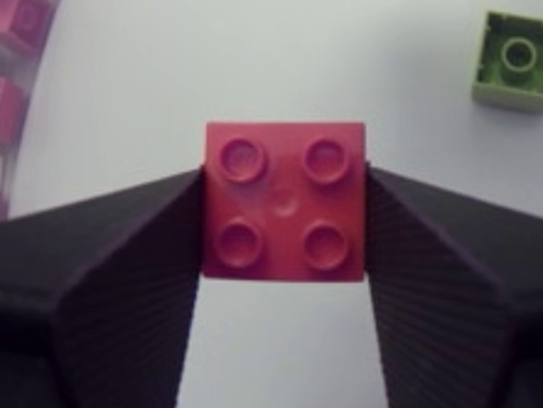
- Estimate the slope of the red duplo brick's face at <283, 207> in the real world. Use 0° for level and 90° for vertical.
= 16 degrees
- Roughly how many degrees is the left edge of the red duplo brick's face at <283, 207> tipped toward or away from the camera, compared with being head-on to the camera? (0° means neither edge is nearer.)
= 3 degrees away from the camera
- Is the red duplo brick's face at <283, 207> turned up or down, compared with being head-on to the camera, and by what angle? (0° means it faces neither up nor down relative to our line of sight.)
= 2 degrees down
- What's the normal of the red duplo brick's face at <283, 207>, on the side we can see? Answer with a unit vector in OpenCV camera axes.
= [-0.08, 0.04, -1.00]
